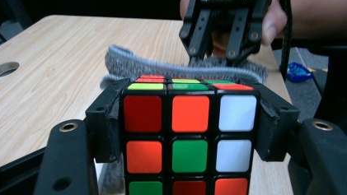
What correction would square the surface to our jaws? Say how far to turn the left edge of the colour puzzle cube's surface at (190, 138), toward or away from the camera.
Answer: Turn it away from the camera by 2°.
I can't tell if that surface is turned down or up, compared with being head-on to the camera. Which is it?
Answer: Down.
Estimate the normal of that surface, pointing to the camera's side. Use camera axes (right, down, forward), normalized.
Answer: (0.05, 0.17, -0.98)
